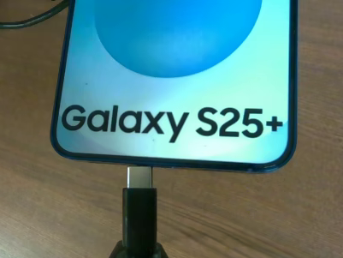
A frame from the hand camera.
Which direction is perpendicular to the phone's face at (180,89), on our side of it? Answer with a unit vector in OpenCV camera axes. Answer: x=-0.12, y=-0.27, z=-0.95
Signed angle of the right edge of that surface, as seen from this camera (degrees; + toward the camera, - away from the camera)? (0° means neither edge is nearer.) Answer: 6
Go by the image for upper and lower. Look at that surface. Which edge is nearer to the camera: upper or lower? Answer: Lower
